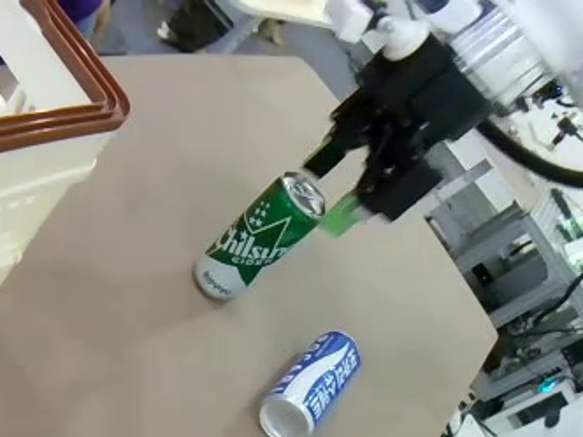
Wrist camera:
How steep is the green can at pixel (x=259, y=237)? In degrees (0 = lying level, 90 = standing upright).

85°

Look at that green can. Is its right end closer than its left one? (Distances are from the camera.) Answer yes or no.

yes

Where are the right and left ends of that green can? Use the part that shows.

(x=316, y=185) and (x=204, y=291)

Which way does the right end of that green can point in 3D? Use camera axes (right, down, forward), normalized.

[0.65, -0.60, -0.47]

